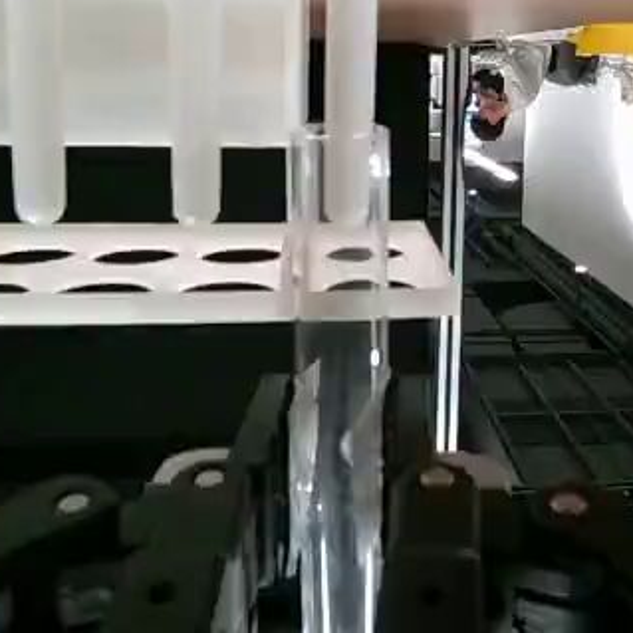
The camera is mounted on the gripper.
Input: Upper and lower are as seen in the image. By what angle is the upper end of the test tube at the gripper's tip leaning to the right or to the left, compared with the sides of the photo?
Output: to the right by 1°
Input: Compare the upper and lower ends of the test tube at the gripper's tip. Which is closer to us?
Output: the upper end
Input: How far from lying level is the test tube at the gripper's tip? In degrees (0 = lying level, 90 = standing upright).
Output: 85°
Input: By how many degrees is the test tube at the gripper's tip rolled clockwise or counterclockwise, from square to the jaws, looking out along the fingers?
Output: clockwise by 1°
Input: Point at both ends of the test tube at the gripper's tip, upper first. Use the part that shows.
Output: 340,126 and 332,632
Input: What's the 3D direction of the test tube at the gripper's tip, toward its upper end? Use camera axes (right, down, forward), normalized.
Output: (0.01, -0.97, -0.23)
